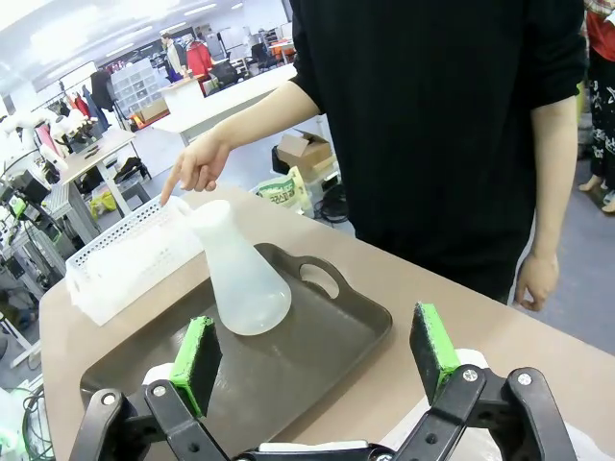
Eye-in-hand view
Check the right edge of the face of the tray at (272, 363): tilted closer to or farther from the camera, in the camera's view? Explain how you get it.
Normal (right, down, forward): [-0.27, -0.77, -0.58]
Result: Closer
